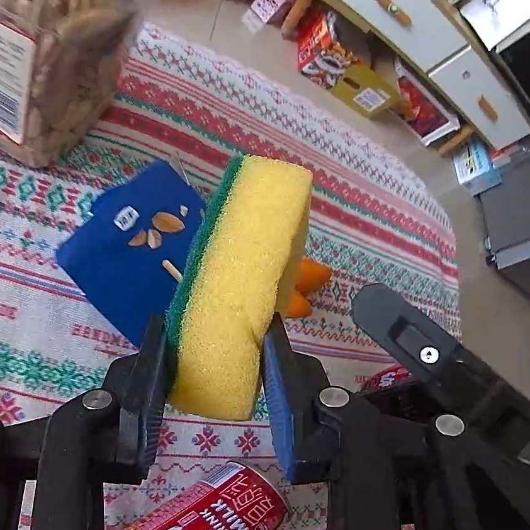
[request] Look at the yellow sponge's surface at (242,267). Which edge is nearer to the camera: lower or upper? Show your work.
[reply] Normal (right, down, forward): x=0.11, y=-0.31, z=-0.95
Result: Lower.
